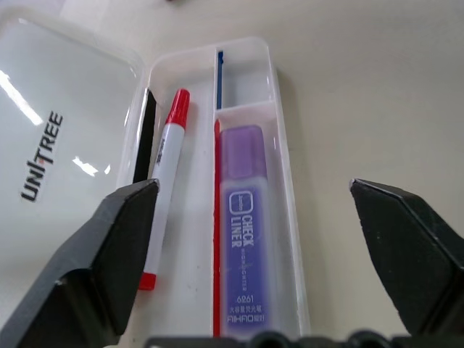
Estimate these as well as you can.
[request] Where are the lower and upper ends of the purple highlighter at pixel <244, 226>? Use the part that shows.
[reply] <247, 338> and <242, 125>
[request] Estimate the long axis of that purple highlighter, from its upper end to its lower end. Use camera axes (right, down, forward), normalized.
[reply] [0.01, 0.88, -0.47]
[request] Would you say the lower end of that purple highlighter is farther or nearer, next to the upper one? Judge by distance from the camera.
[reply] Nearer
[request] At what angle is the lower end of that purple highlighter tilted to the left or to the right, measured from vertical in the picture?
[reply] Right by 2°
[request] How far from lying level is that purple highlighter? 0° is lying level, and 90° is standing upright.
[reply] 1°
